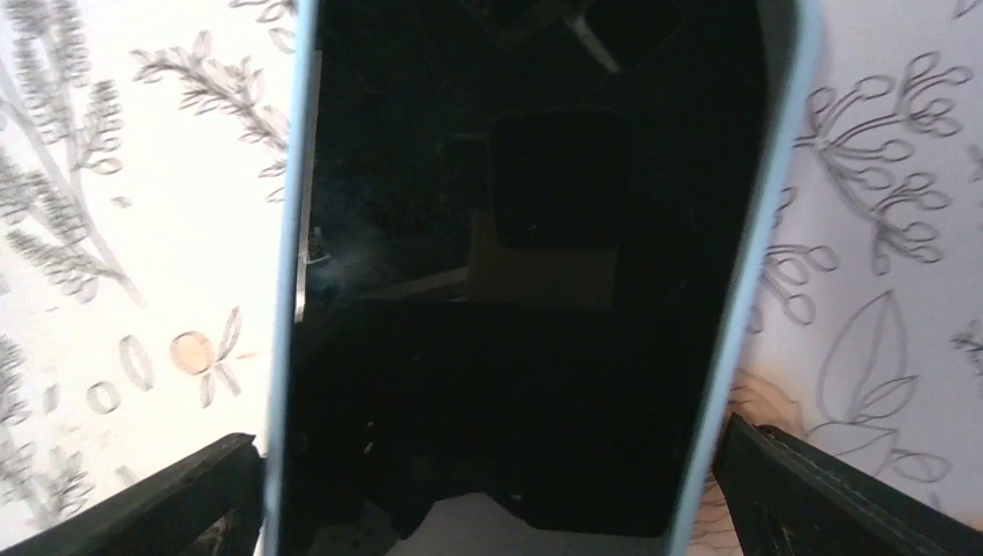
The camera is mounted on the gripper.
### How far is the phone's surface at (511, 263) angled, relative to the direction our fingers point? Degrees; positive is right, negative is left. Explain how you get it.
Normal (right, down, forward): [-0.06, 0.16, -0.99]
Fingers: [0.03, -0.42, 0.91]
Result: -2

